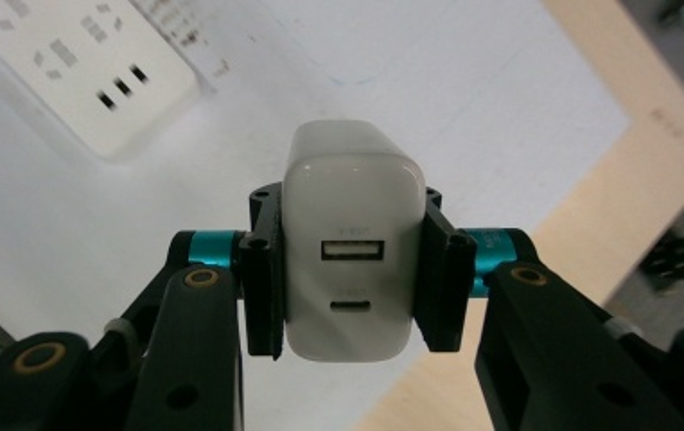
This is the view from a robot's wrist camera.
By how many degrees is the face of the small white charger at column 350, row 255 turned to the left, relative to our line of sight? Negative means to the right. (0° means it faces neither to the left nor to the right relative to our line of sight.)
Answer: -8
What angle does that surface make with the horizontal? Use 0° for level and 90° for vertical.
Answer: 20°.
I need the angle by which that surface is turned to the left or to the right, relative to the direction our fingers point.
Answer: 0°.
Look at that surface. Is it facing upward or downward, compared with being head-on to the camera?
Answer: Down.
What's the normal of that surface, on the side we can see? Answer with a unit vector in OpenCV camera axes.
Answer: [0.10, 0.29, -0.95]
